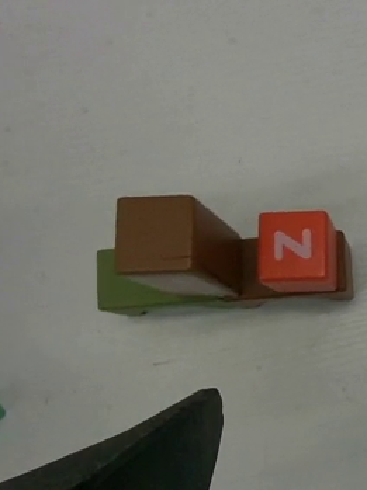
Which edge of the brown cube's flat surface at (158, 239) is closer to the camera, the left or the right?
right

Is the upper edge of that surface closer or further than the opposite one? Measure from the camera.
further

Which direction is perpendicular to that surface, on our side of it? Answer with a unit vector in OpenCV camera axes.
(-0.37, -0.22, -0.90)

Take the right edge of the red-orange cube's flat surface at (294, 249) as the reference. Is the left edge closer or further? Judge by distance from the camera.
further

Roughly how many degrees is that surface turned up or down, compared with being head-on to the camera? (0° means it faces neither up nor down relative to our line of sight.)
13° up

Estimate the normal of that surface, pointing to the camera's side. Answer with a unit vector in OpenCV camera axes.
(-0.37, -0.22, -0.90)

